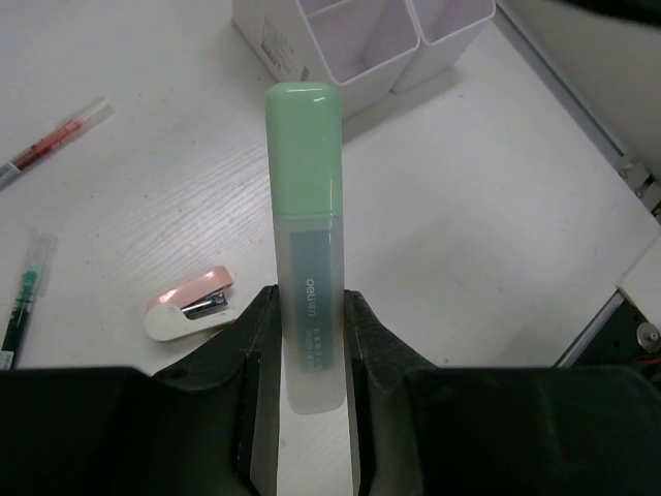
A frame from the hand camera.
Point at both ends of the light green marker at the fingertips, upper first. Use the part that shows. (296, 82) and (321, 413)
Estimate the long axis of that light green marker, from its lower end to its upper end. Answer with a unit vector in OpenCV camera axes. [-0.06, -0.96, -0.26]
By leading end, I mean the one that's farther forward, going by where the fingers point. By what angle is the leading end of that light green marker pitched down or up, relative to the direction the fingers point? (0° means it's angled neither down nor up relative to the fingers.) 55 deg up.
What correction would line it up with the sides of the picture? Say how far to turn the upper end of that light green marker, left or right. Turn it 4 deg right.
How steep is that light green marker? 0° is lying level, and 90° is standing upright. 29 deg.
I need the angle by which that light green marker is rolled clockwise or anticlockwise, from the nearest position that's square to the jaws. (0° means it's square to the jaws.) 4 deg anticlockwise.
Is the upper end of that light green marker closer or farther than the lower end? Closer.
